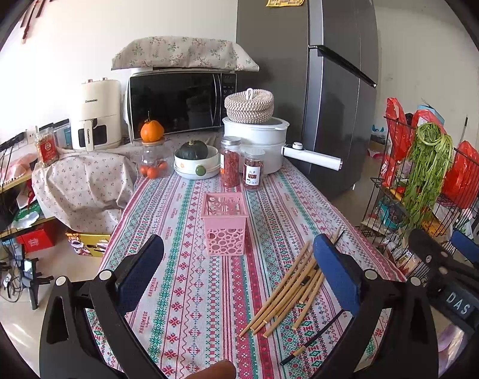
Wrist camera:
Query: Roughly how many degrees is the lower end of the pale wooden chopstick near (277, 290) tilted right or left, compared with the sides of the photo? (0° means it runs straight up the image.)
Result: 36° left
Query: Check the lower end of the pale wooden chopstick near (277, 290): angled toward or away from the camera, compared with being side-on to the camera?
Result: toward
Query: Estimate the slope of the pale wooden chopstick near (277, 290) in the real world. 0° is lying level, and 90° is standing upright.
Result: 1°
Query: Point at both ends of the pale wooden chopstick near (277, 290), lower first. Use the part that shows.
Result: (239, 336) and (309, 241)
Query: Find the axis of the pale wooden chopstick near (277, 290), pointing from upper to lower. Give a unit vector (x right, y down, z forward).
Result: x=-0.61, y=0.38, z=-0.69
